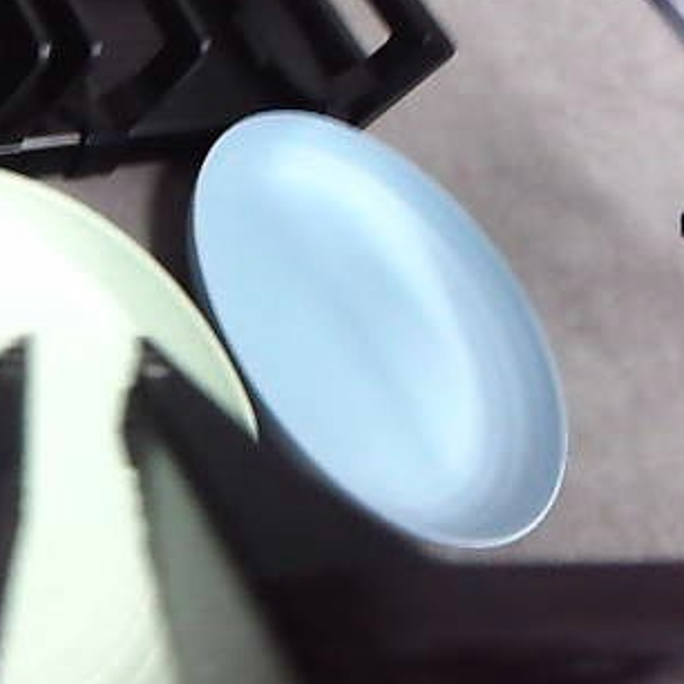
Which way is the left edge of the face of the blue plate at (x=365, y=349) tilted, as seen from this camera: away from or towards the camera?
towards the camera
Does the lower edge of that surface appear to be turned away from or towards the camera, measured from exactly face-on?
towards the camera
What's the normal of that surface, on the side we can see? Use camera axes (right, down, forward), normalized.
x=0.65, y=-0.44, z=-0.62
